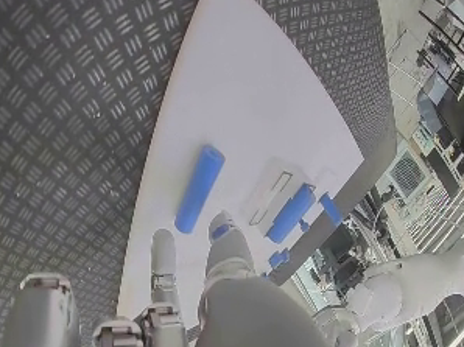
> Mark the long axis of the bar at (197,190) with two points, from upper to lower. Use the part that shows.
(216,149) and (180,231)
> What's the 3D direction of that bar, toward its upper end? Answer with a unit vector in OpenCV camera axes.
[0.51, -0.79, -0.34]
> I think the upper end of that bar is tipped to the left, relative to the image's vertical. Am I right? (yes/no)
No
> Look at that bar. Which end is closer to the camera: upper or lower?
Upper
